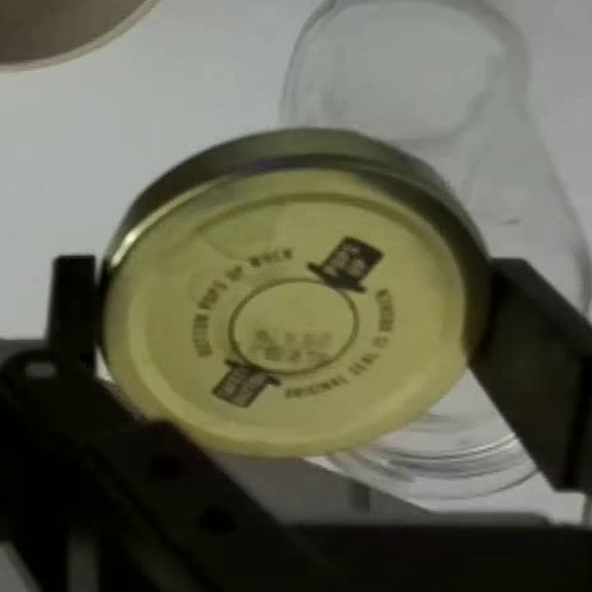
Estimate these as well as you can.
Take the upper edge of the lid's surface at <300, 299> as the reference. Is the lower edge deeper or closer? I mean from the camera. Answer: Deeper.
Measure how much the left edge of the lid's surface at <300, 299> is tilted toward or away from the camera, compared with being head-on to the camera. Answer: Toward by 11 degrees.
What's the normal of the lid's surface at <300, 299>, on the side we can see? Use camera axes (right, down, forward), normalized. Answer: x=0.17, y=0.52, z=-0.84
